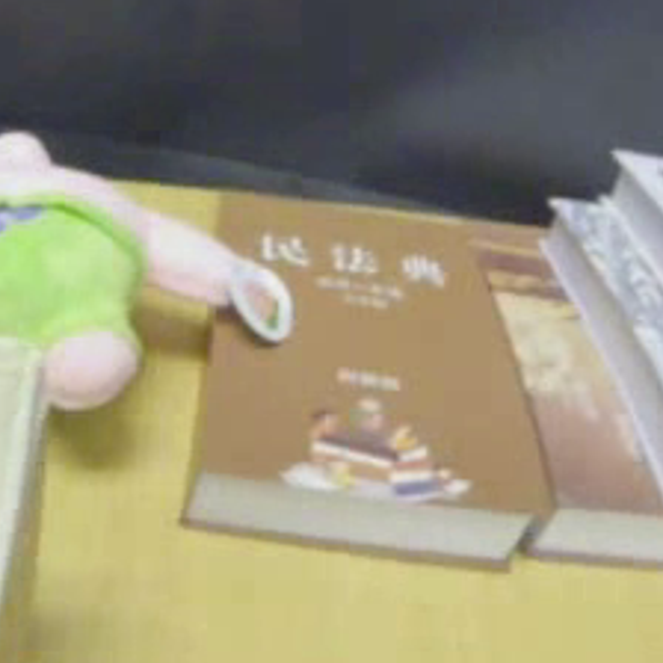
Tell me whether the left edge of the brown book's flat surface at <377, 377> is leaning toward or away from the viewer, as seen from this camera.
toward the viewer
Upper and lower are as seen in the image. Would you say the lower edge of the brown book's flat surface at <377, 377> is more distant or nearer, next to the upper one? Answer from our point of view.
nearer
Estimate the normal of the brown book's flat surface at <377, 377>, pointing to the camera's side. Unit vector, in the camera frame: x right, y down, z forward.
[0.23, -0.79, -0.56]
